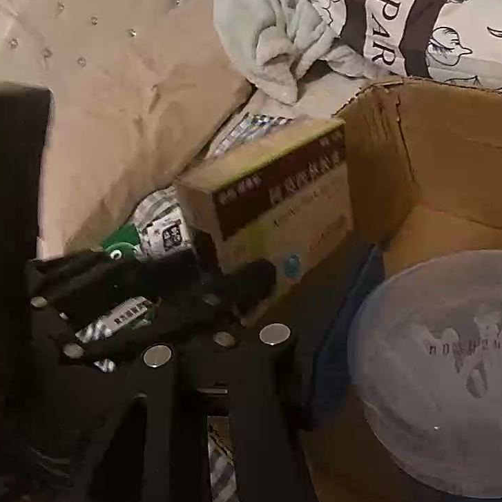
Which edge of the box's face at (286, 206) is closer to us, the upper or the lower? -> The upper edge
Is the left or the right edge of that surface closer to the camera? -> The left edge
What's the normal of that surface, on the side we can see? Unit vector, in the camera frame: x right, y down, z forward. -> x=0.69, y=0.25, z=-0.68
